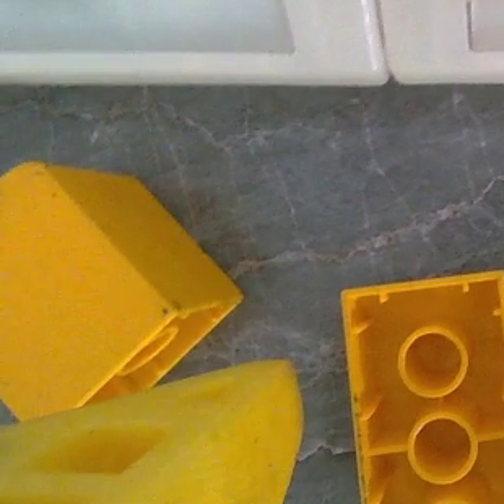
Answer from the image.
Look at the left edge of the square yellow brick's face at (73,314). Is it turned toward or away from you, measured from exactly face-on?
away from me
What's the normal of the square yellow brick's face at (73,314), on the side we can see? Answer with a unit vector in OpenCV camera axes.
x=-0.36, y=0.02, z=-0.93
